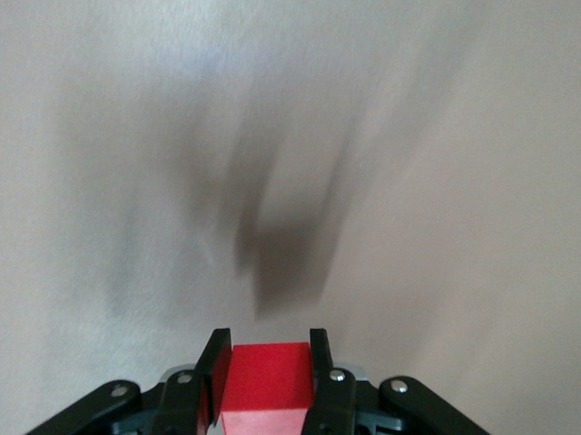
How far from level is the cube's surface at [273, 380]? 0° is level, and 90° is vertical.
86 deg
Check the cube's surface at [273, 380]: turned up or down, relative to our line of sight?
Up
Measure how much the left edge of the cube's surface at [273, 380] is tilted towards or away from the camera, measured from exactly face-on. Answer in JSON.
{"direction": "away", "degrees": 5}
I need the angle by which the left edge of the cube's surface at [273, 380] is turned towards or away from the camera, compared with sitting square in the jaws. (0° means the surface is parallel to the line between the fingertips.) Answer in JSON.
{"direction": "away", "degrees": 1}
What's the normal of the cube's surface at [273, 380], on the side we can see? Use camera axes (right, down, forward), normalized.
x=-0.03, y=-0.90, z=-0.43
